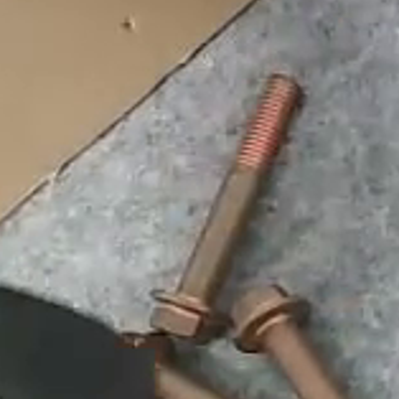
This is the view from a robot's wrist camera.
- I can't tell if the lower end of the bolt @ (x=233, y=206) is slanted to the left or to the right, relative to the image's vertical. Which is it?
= Left
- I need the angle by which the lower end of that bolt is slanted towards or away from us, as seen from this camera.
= 12 degrees towards
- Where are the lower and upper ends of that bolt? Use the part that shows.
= (x=178, y=337) and (x=288, y=77)
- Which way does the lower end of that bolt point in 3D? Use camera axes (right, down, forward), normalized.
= (-0.38, 0.90, -0.20)
